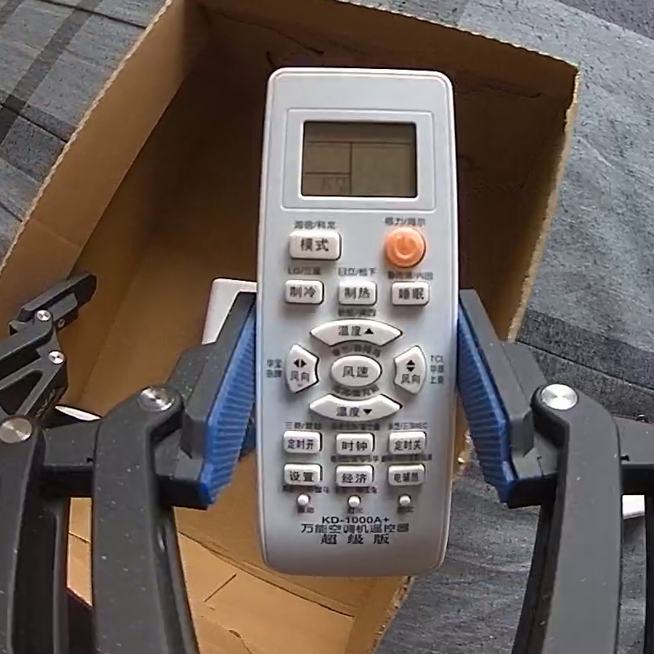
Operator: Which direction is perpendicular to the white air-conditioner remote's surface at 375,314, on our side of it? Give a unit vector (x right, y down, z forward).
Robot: x=-0.04, y=0.07, z=-1.00
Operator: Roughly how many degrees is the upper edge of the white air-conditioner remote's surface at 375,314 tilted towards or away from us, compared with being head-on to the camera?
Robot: 3 degrees towards us.
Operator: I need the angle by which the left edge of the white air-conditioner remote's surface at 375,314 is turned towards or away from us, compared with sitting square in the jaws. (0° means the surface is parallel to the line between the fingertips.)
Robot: 1 degree towards us.
